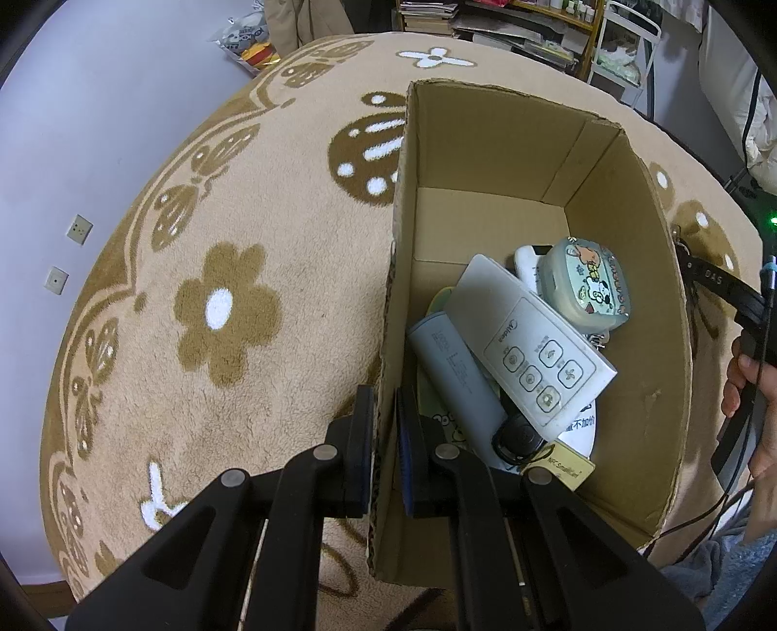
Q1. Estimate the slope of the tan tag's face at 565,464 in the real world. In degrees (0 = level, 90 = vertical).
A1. 15 degrees

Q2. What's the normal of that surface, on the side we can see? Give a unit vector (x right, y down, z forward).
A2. x=-0.09, y=-0.05, z=-0.99

